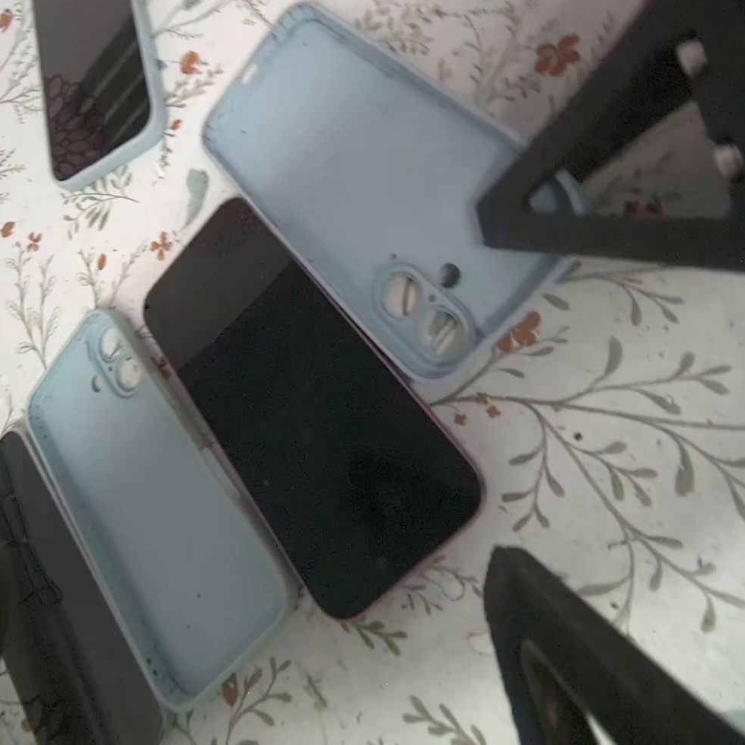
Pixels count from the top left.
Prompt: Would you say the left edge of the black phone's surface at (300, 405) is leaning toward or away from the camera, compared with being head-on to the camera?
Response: Away.

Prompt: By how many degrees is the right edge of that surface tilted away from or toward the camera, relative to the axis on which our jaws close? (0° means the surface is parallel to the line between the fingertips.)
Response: Toward by 28°.

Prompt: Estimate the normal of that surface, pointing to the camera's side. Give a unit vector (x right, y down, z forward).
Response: (-0.26, -0.02, -0.96)

